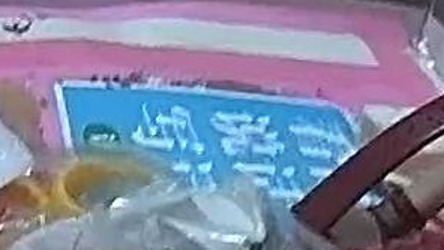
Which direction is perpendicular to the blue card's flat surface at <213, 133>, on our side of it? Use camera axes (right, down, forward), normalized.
(0.26, -0.80, -0.55)
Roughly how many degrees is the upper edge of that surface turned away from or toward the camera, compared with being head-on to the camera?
away by 55°
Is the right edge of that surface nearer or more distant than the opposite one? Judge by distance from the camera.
more distant
